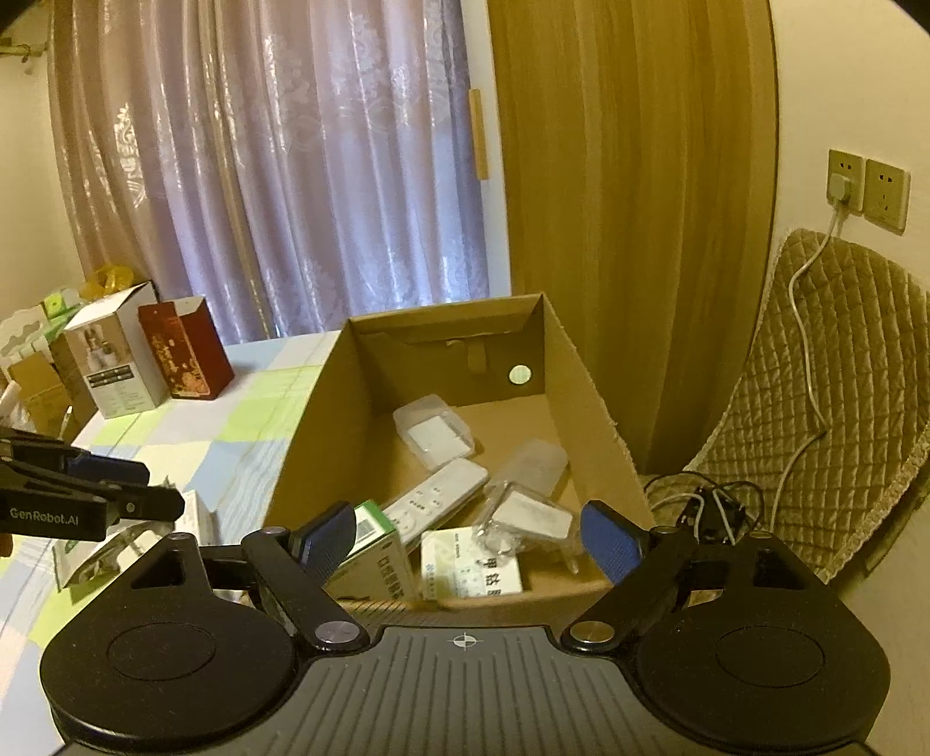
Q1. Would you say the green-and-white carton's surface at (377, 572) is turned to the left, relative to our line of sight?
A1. nope

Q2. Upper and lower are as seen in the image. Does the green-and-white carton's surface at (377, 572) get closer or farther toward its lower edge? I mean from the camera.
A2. farther

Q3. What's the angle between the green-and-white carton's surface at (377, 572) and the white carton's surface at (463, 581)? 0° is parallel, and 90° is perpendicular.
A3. 78 deg

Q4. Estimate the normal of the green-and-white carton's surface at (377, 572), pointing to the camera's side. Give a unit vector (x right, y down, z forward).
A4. [0.69, 0.28, -0.67]

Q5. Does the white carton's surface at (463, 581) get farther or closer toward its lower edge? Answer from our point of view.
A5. closer

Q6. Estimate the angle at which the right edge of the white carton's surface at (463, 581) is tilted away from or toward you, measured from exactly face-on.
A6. away by 4 deg

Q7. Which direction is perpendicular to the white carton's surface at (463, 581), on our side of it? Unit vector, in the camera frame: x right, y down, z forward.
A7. [0.06, -0.80, -0.59]

